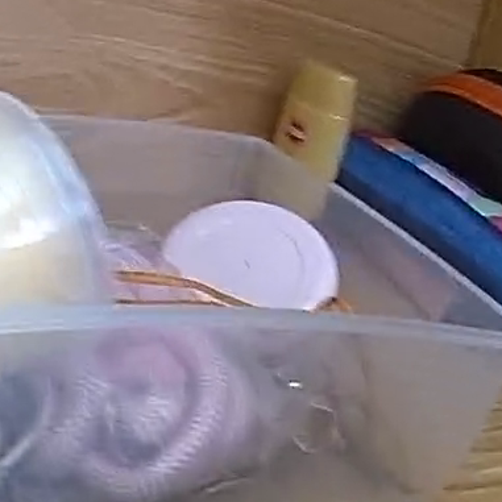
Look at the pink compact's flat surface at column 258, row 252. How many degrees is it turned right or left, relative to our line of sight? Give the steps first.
Normal (right, down, forward): [0.00, -0.64, -0.77]
Result: right by 1 degree
